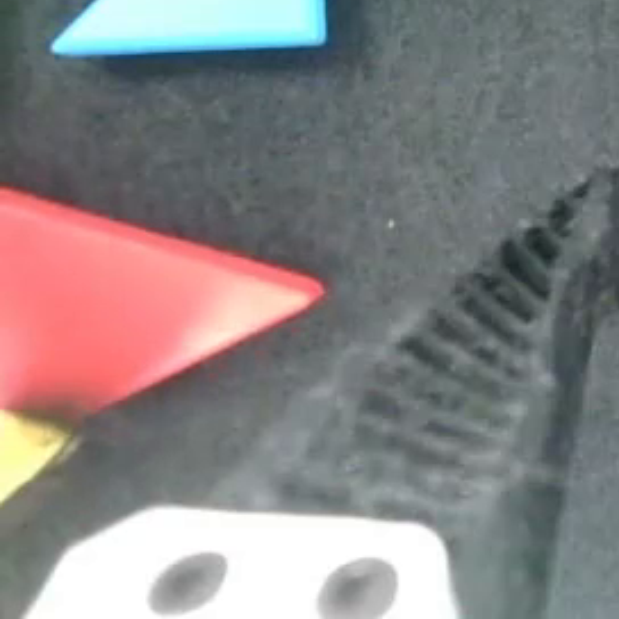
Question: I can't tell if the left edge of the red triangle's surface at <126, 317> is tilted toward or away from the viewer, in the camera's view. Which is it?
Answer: away

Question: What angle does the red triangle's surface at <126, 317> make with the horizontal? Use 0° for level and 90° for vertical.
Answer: 3°

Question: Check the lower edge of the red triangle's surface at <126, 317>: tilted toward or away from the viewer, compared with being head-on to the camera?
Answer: away

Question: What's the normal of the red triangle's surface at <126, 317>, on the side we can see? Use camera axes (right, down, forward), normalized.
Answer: x=-0.18, y=0.26, z=-0.95

